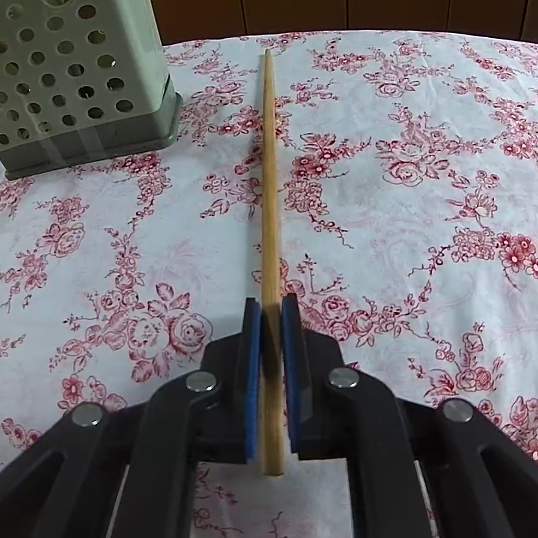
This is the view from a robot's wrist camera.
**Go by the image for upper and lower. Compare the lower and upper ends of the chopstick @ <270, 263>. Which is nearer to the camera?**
lower

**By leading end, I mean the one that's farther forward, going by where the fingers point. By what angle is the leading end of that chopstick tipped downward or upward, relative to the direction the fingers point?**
36 degrees up

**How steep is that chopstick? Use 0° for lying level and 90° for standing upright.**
0 degrees

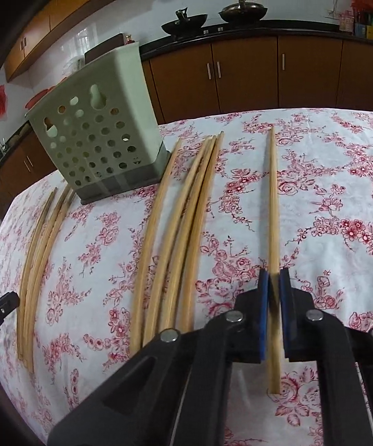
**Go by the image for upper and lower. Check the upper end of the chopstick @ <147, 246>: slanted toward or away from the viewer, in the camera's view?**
away

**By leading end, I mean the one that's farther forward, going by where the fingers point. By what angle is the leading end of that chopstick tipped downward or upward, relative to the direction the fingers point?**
38 degrees up

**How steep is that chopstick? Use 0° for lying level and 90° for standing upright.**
0 degrees

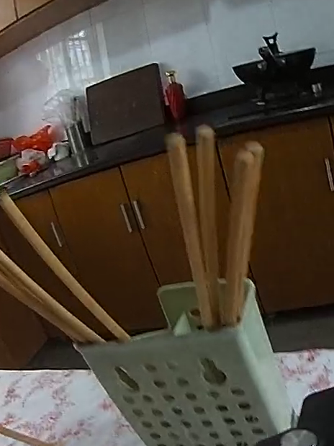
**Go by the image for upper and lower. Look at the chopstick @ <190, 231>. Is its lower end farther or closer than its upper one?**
farther

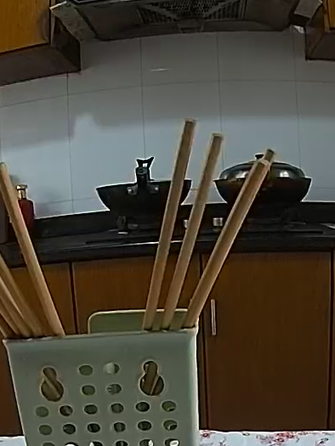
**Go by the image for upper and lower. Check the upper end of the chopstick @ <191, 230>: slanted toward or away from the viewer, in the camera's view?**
toward

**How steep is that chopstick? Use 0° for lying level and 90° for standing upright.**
65 degrees

